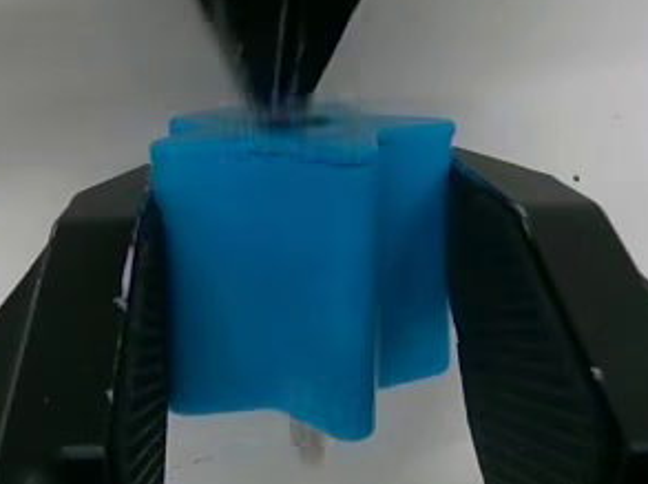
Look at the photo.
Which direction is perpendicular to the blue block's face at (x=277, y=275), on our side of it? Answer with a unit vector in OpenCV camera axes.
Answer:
[-0.13, 0.25, -0.96]
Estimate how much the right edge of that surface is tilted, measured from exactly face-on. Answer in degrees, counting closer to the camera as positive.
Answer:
11
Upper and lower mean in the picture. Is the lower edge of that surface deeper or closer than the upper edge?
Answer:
deeper
